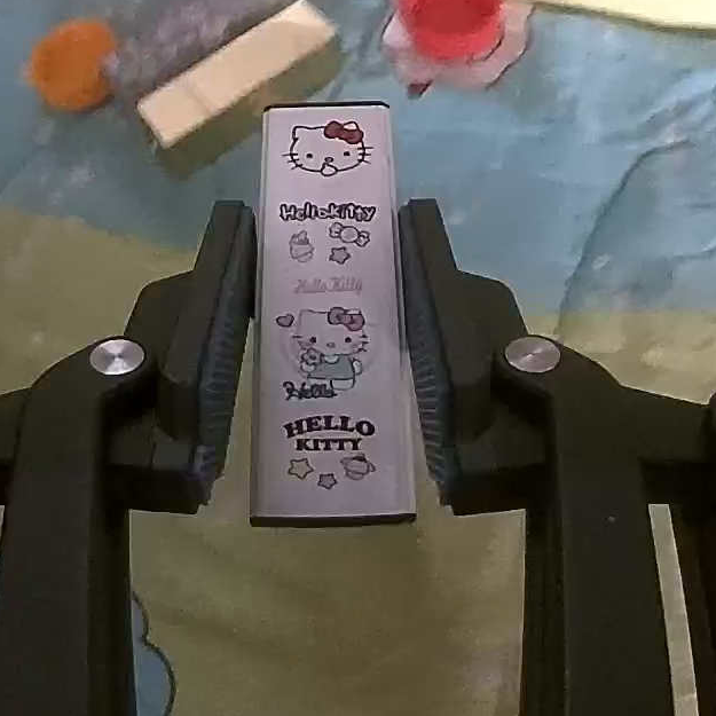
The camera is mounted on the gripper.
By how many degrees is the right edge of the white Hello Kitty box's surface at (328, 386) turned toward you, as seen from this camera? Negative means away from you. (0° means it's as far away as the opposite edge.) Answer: 2
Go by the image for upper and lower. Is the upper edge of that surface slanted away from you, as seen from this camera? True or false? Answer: true
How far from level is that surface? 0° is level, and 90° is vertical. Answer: 6 degrees
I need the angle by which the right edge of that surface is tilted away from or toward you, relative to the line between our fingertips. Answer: 2 degrees toward me
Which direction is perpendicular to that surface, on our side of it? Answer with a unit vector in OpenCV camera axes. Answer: (0.00, -0.24, -0.97)
